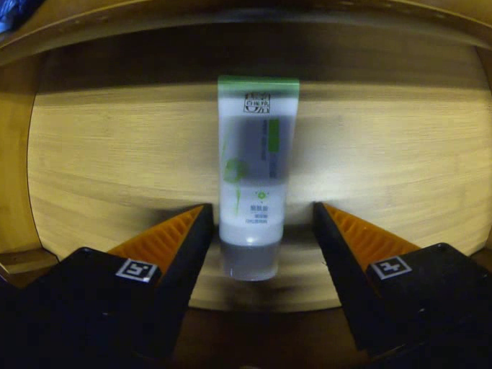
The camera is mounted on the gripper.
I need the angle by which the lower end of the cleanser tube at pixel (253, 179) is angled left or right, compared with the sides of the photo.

5 degrees left

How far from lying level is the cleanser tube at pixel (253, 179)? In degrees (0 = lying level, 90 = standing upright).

5 degrees

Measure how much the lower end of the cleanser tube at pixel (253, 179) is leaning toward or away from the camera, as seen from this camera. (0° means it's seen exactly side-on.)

17 degrees away from the camera

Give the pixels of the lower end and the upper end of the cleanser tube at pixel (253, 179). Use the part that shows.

(245, 280) and (262, 76)

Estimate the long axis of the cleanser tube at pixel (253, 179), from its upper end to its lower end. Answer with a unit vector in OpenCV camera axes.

x=-0.07, y=0.97, z=0.25

